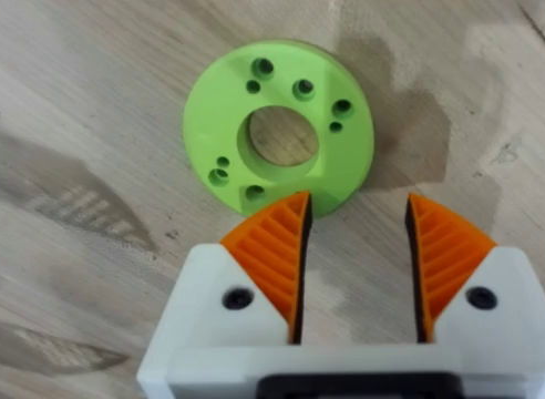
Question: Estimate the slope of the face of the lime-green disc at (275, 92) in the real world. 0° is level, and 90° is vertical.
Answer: 1°

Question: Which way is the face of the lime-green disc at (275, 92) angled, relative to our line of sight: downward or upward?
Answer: Down

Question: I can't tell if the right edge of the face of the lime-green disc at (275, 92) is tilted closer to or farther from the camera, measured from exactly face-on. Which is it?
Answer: Closer

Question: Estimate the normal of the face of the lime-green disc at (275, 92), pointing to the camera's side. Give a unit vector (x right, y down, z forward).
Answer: x=-0.18, y=0.50, z=-0.85

